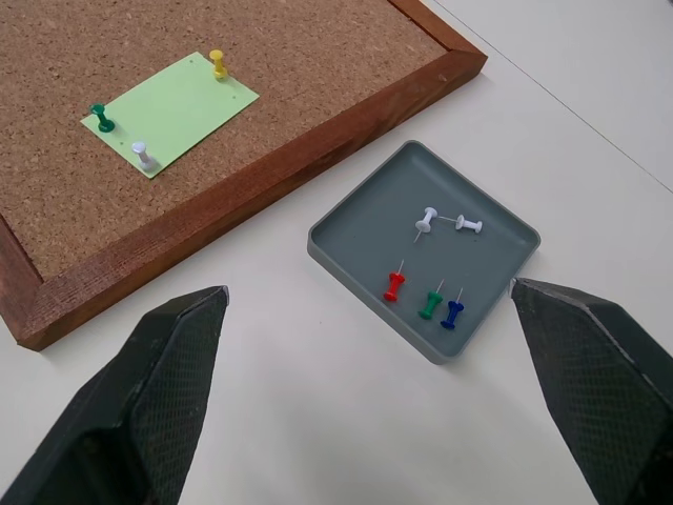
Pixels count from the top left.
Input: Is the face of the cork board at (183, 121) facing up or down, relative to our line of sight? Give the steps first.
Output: Normal (right, down, forward): (0.15, -0.43, -0.89)
Result: up
